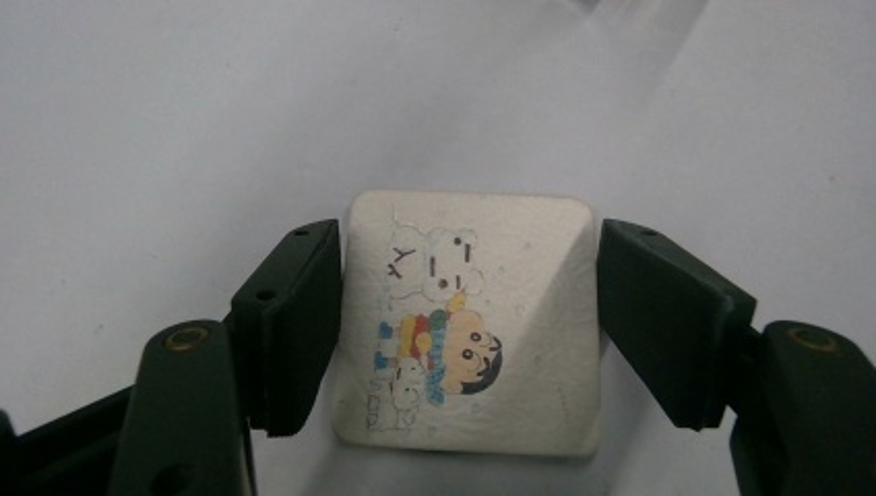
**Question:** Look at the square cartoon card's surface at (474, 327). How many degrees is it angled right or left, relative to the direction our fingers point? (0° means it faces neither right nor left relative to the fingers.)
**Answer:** 2 degrees right

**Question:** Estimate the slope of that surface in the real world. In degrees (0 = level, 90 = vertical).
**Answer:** 1 degree

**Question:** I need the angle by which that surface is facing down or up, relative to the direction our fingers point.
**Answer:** 30 degrees up

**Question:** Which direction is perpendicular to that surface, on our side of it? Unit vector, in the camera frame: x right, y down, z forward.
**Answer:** x=0.03, y=-0.21, z=-0.98

